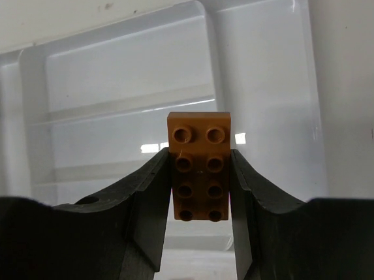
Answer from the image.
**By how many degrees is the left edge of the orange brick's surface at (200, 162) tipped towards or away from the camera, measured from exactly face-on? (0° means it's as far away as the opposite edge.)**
4 deg away from the camera

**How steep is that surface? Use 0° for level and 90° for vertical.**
23 deg

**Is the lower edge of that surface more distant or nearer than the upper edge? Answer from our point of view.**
more distant

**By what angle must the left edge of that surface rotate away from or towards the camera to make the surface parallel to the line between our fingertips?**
turn it 1 deg towards the camera

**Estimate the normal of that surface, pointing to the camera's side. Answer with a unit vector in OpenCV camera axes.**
(-0.12, 0.37, -0.92)

